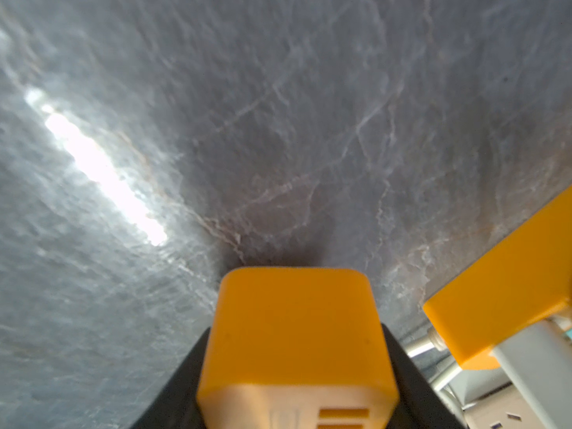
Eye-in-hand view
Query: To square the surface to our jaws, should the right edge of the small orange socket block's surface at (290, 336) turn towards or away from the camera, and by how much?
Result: turn it 2° towards the camera
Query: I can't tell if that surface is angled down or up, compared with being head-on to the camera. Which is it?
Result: up
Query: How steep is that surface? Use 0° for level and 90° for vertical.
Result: 88°
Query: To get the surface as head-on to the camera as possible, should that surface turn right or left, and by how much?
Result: turn it 3° left
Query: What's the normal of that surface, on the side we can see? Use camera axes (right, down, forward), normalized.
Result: [0.03, -0.71, -0.71]
